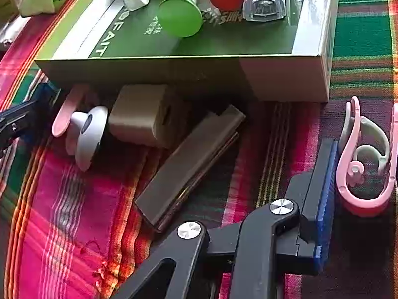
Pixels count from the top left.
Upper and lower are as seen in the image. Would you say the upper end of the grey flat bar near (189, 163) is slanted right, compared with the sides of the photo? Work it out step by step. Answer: Ends: upper (236, 107); lower (145, 221)
Result: yes
